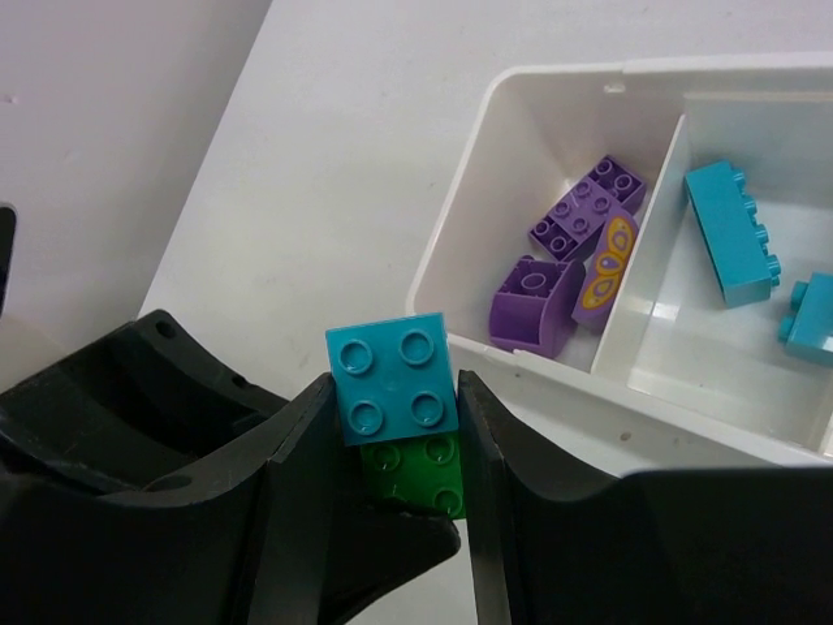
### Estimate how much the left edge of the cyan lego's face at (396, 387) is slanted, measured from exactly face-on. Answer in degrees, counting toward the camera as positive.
-6

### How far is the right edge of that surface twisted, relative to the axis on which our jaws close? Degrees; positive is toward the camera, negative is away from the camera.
3

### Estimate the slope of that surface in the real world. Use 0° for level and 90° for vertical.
35°

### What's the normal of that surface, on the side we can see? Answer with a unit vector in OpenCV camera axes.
(-0.06, 0.01, -1.00)

